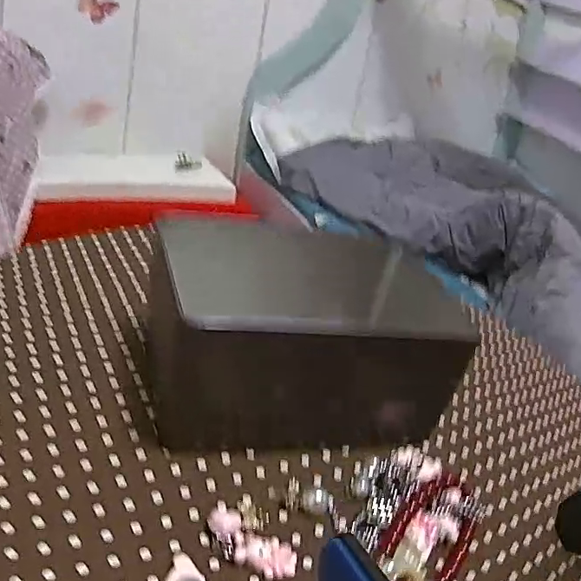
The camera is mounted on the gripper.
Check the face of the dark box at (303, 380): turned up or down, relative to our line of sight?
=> Down.
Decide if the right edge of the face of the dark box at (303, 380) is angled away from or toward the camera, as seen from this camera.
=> Away from the camera.
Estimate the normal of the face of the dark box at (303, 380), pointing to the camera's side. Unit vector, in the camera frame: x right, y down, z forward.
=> [0.31, 0.51, -0.80]
